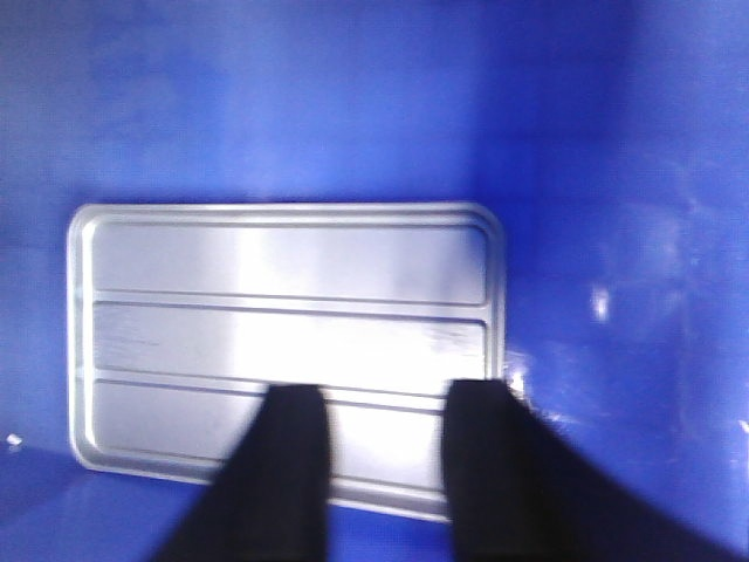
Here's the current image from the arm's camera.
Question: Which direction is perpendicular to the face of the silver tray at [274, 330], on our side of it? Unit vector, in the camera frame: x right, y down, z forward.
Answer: (-0.27, 0.05, -0.96)

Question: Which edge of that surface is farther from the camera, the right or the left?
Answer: left

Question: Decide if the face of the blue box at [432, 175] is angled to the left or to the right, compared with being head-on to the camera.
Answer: left

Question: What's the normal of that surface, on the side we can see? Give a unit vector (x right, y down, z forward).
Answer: (-0.28, 0.04, -0.96)

